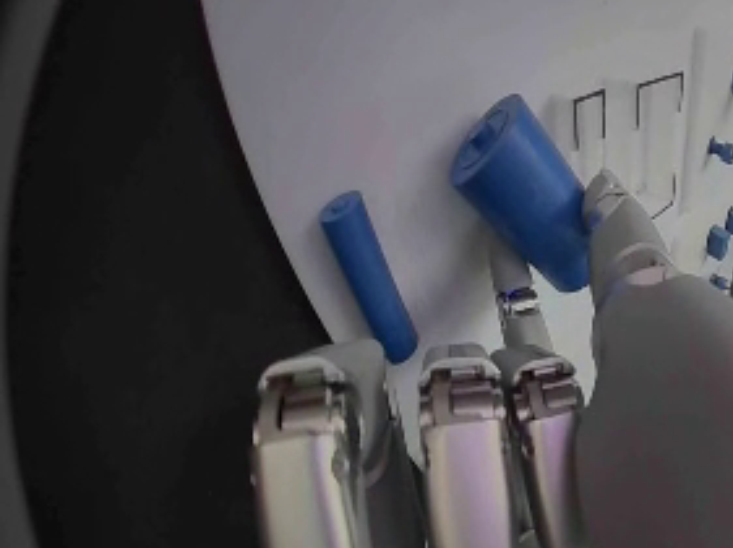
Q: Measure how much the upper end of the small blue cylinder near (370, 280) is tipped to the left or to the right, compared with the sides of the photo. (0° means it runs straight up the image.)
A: 25 degrees to the left
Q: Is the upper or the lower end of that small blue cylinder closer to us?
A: the upper end
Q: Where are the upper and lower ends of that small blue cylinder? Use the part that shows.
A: (335, 198) and (407, 357)
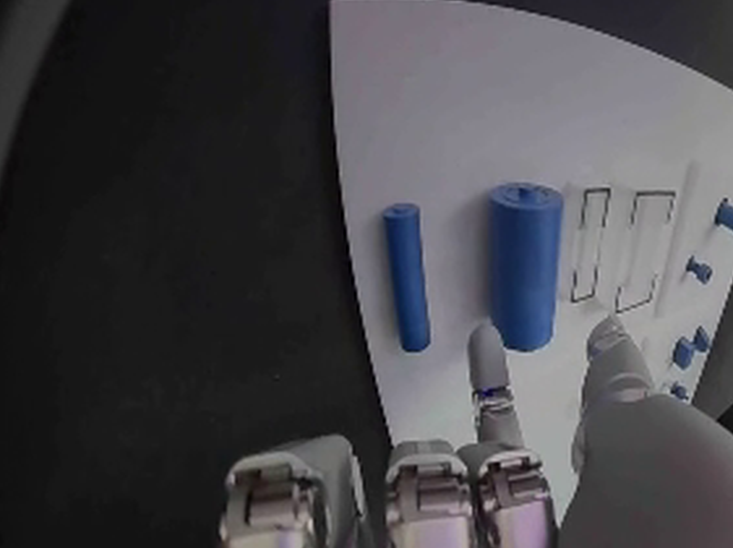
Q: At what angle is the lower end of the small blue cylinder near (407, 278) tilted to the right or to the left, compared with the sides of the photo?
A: 6 degrees to the right
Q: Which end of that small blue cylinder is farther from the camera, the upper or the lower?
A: the lower end
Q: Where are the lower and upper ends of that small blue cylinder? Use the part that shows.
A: (417, 351) and (400, 203)
